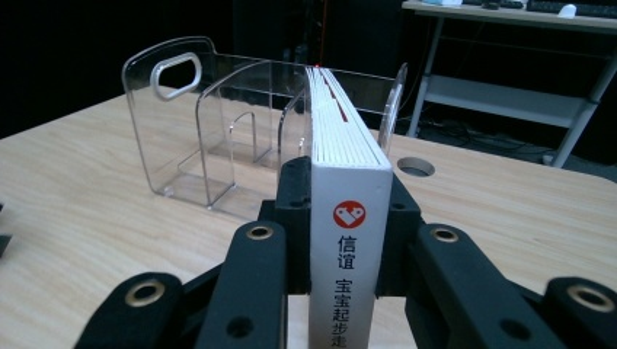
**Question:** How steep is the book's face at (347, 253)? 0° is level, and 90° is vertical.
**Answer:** 79°

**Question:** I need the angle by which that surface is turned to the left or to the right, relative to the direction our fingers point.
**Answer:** 0°

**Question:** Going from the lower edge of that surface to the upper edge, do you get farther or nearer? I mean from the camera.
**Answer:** Nearer

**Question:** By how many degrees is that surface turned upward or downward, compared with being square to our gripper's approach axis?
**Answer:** 5° downward

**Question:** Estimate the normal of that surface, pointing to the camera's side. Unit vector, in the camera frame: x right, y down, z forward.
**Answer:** (0.00, 0.39, -0.92)

